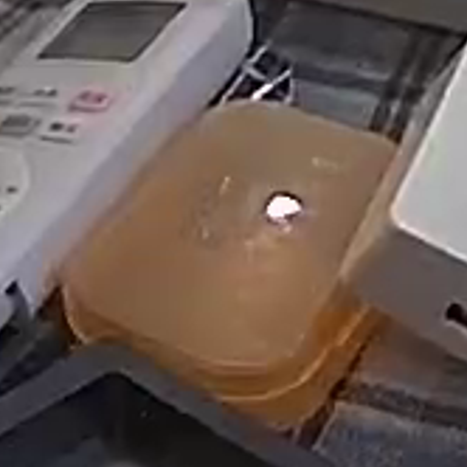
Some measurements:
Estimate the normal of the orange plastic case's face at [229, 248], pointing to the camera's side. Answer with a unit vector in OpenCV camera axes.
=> [-0.12, -0.68, -0.72]
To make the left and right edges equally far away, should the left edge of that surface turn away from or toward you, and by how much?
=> turn it toward me by 9 degrees
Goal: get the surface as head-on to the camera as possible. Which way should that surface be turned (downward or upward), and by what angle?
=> turn it down by 43 degrees
